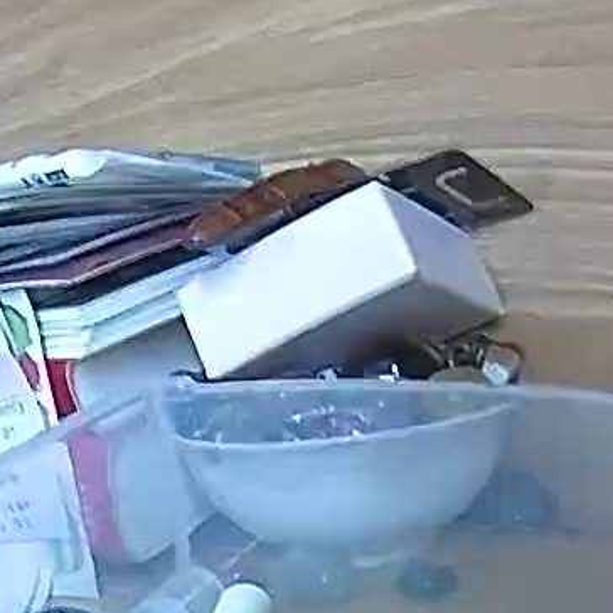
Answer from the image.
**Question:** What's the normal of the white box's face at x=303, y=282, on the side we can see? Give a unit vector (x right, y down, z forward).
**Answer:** (-0.45, -0.07, -0.89)

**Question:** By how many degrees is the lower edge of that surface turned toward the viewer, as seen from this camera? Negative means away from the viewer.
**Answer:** 6

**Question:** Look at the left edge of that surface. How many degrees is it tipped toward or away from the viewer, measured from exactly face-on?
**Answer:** 27° away.

